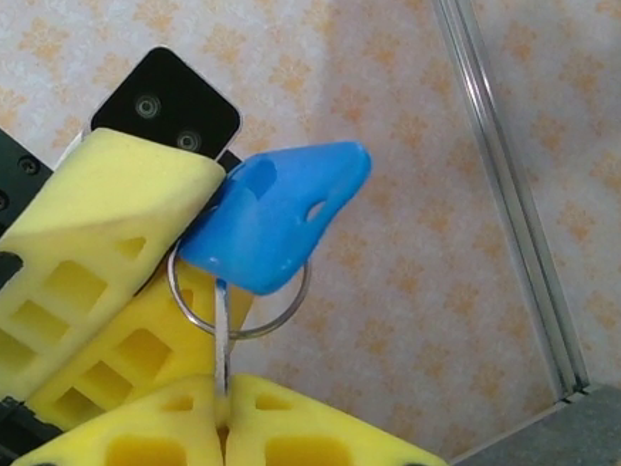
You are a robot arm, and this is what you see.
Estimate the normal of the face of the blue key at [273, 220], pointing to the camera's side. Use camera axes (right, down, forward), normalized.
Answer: x=-0.72, y=-0.55, z=-0.42
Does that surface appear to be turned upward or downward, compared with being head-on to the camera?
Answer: upward
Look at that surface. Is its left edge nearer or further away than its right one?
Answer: further away
